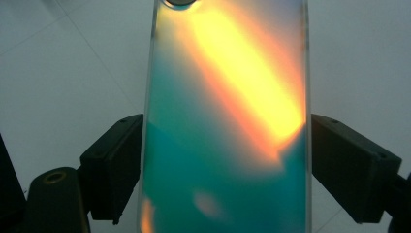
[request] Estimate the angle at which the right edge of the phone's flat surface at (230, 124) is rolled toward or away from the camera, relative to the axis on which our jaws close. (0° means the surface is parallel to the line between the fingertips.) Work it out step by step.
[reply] Normal (right, down, forward): [-0.02, -0.09, -1.00]
Line between the fingertips: [1.00, 0.01, 0.01]
Result: toward by 1°
